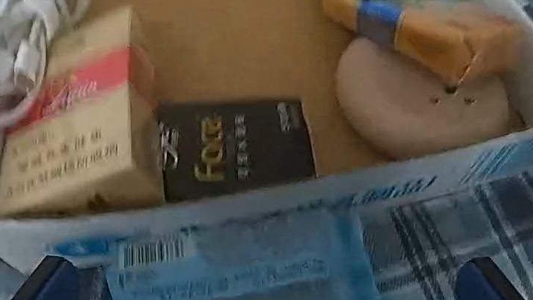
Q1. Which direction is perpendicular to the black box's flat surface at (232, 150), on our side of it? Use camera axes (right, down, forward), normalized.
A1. (0.05, -0.63, -0.77)

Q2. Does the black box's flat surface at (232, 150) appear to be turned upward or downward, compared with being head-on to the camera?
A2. up

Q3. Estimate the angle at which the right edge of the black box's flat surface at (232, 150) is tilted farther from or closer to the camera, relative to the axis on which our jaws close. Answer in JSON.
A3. {"direction": "farther", "degrees": 2}

